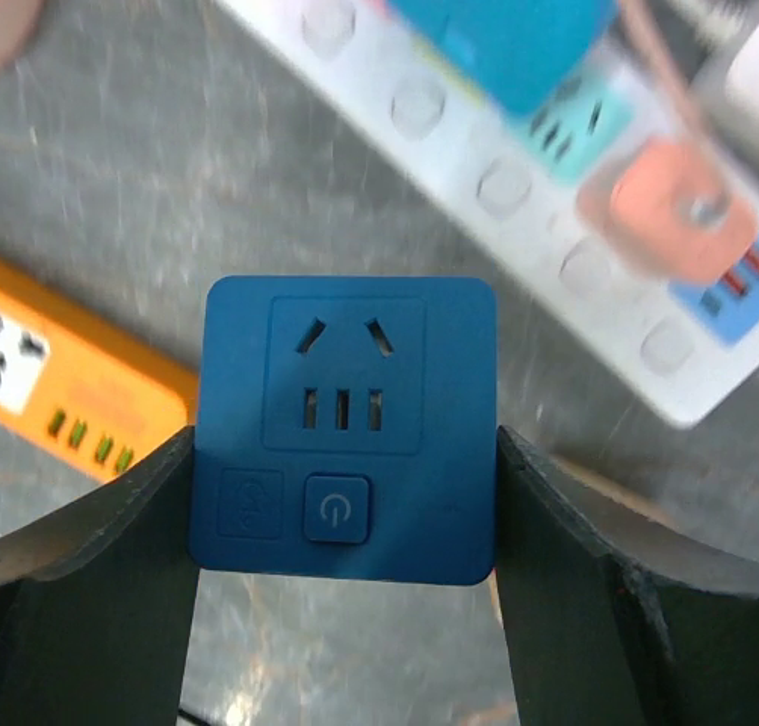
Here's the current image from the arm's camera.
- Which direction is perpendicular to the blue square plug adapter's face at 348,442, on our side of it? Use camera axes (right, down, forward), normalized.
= (-0.07, -0.12, -0.99)
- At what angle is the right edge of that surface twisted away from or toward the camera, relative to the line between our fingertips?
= 6 degrees toward
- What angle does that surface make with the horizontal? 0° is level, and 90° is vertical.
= 18 degrees
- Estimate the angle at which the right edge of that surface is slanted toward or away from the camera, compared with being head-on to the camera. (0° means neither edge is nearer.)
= 7 degrees toward
